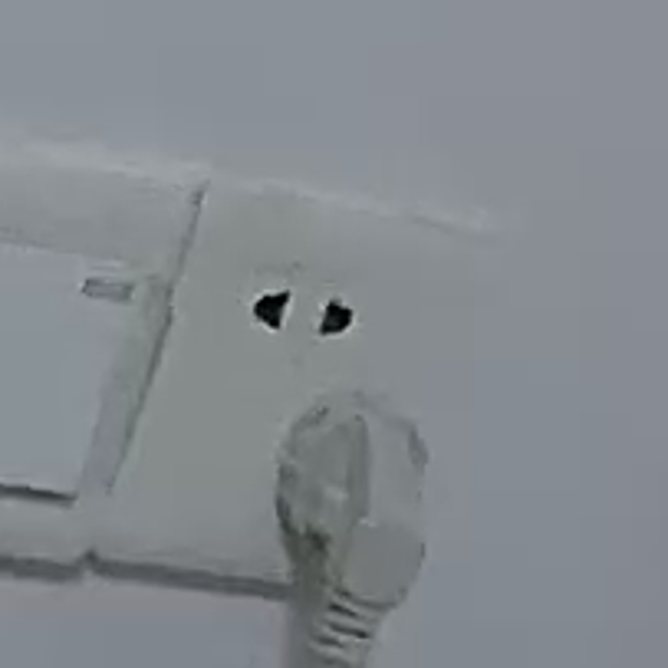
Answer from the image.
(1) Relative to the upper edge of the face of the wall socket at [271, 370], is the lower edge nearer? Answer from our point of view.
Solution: no
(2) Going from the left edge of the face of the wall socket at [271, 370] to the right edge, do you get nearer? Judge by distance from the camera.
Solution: no
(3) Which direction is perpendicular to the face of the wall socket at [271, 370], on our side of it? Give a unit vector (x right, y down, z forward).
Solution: (0.46, 0.39, -0.80)
